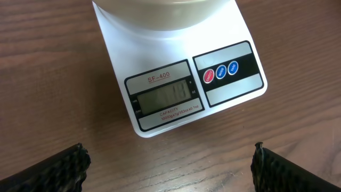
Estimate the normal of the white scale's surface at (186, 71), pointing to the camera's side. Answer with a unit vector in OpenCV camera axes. x=0.12, y=-0.04, z=-0.99
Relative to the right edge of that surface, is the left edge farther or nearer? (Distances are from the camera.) nearer
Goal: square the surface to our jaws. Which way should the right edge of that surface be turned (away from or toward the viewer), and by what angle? turn it toward the viewer by 8 degrees
